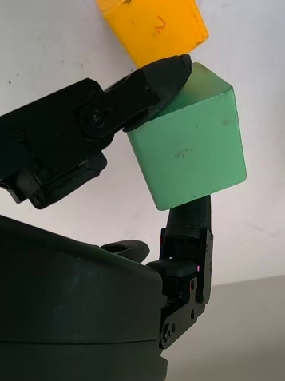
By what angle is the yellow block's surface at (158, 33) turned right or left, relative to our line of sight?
Right by 17°

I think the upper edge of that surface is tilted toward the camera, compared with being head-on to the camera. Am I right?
Yes

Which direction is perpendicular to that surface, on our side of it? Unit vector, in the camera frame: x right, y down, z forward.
[0.24, 0.71, -0.66]

